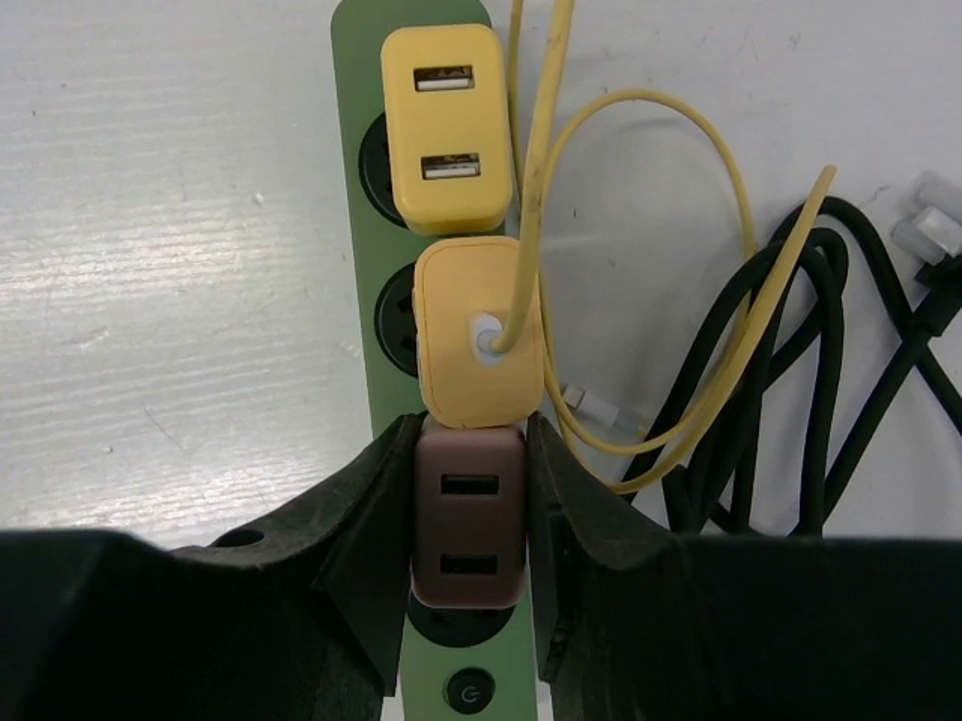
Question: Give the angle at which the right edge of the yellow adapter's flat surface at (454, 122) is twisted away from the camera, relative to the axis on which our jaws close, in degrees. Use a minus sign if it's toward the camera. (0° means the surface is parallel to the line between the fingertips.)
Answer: 3

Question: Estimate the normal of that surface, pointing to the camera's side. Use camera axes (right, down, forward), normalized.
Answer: (0.02, 0.13, -0.99)

